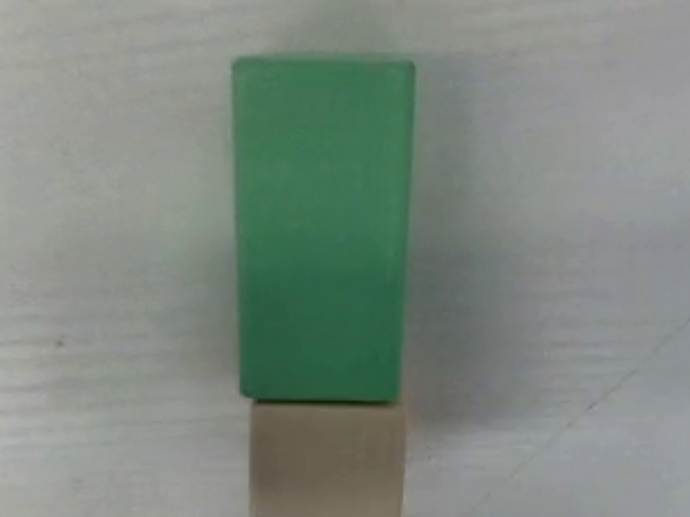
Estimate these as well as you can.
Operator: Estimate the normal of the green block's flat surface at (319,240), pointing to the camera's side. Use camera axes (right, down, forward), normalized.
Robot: x=0.01, y=0.22, z=-0.97
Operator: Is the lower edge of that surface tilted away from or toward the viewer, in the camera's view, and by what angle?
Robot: away from the viewer by 12 degrees
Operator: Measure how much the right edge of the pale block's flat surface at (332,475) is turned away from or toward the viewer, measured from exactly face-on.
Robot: toward the viewer by 1 degree
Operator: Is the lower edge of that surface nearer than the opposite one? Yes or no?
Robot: no
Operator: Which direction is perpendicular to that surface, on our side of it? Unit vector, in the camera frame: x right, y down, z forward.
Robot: x=0.00, y=0.21, z=-0.98
